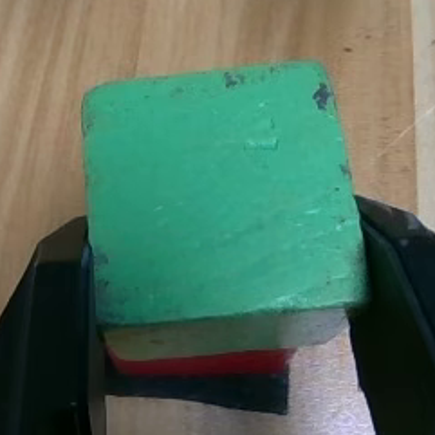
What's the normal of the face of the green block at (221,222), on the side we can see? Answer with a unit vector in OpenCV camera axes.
x=0.02, y=-0.31, z=-0.95
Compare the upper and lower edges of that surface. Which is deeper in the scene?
Upper
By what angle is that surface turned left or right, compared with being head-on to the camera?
1° right
